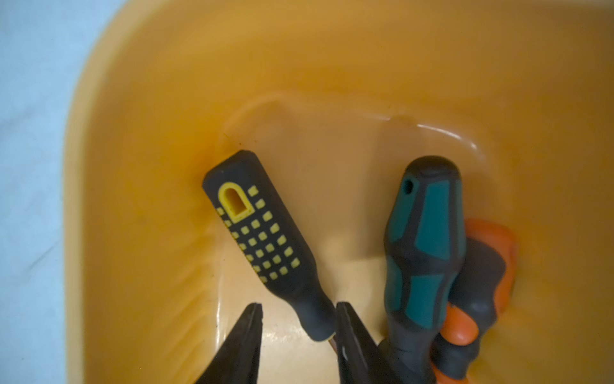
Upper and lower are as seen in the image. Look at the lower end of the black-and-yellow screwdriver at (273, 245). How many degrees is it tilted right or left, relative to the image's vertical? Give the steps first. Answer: Ends: lower (330, 338); upper (222, 162)
Result: 32° right
